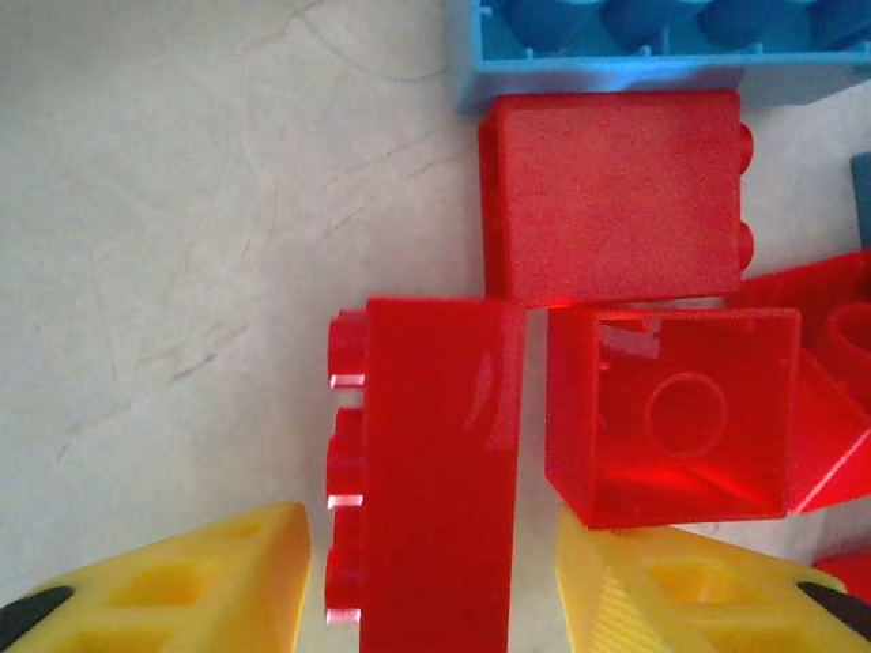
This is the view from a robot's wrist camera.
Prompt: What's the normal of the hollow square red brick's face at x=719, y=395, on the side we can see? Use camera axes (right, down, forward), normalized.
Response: (0.01, 0.02, -1.00)

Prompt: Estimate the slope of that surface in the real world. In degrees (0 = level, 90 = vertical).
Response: 7 deg

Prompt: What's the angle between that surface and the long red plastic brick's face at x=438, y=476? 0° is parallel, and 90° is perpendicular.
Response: 7 deg

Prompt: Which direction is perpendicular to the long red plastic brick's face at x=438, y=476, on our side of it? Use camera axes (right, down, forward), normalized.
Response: (0.09, 0.11, -0.99)

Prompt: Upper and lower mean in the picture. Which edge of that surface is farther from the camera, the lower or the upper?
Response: lower

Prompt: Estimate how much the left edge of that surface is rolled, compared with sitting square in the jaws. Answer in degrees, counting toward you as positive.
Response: 4

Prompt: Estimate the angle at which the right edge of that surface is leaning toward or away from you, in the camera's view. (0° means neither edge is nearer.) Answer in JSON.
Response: {"direction": "away", "degrees": 6}

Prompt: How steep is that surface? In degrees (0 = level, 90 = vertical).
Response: 2 deg

